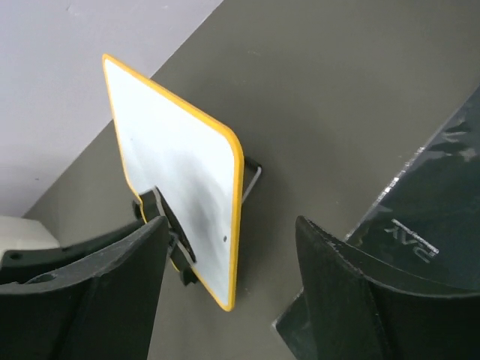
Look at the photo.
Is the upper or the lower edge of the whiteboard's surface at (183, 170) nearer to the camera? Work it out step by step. Normal (right, down, forward): (-0.79, 0.32, -0.52)
Result: The upper edge.
